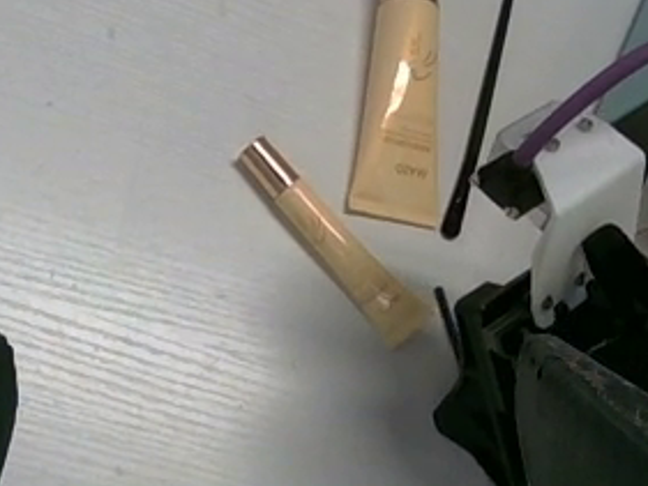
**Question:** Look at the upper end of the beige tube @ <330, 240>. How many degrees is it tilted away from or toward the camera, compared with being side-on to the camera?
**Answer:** toward by 2°

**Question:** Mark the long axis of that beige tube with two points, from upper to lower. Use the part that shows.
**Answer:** <247, 146> and <413, 335>

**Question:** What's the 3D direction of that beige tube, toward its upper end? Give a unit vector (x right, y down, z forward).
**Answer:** [-0.66, -0.75, -0.03]

